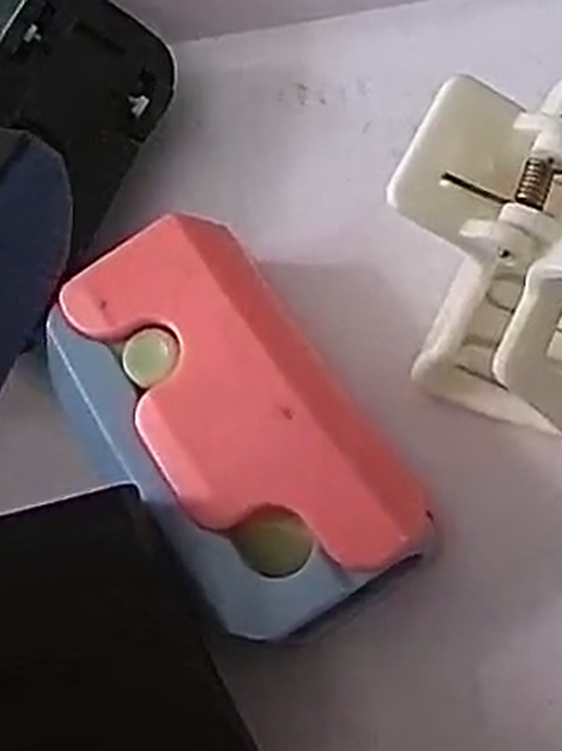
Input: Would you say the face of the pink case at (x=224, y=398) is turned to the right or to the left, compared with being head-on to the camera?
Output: to the left
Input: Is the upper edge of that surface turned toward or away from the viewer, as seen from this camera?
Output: away from the viewer
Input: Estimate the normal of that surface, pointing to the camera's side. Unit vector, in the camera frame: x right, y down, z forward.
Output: [-0.30, -0.27, -0.92]
